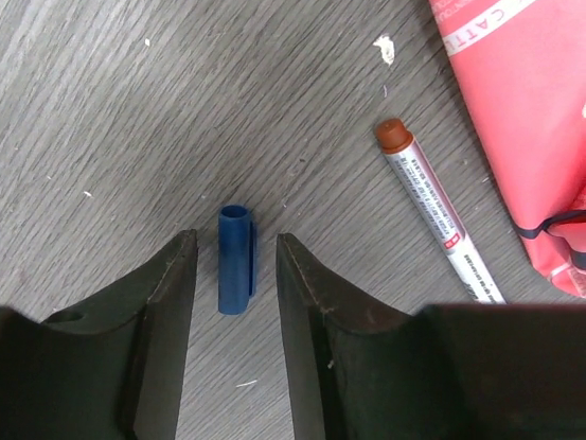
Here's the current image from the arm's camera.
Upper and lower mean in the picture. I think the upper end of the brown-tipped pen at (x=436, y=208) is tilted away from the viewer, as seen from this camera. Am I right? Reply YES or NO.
NO
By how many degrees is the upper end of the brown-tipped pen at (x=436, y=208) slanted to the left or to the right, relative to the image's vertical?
Left by 30 degrees.
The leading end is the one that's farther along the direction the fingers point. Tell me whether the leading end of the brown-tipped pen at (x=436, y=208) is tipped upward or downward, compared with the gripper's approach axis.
Up.
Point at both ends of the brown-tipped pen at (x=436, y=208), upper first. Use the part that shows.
(x=385, y=119) and (x=492, y=308)
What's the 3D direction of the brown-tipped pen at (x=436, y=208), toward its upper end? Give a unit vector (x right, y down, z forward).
(-0.53, -0.70, -0.48)
